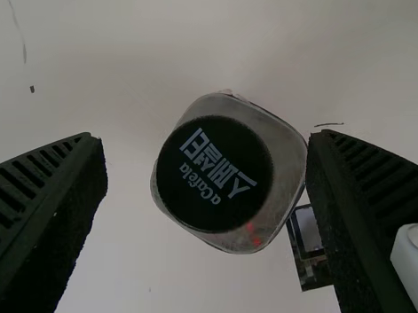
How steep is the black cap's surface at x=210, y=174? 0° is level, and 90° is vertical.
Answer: 0 deg
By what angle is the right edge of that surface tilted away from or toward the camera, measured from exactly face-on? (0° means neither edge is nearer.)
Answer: 9 deg toward the camera
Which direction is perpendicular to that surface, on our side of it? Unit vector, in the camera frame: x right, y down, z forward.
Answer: (-0.17, -0.01, -0.99)
